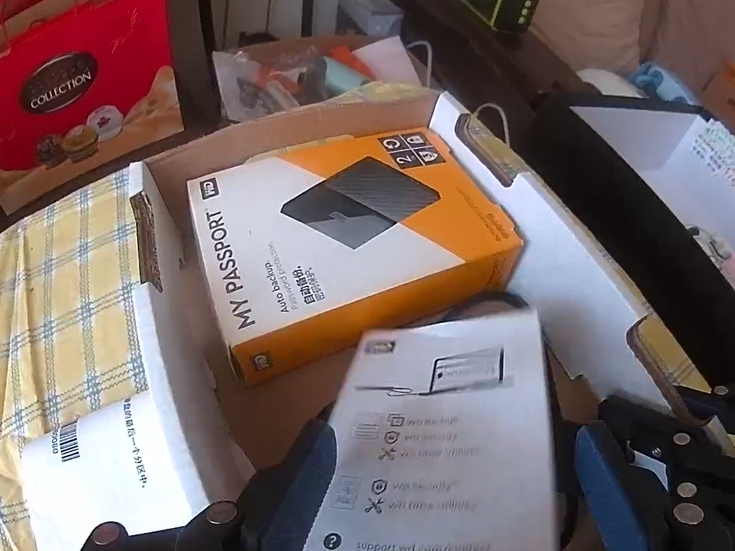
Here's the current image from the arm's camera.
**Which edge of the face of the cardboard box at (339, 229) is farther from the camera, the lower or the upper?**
upper

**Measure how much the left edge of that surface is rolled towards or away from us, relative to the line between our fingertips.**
towards by 13 deg

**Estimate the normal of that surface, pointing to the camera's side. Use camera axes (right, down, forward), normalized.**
(0.08, -0.59, -0.80)

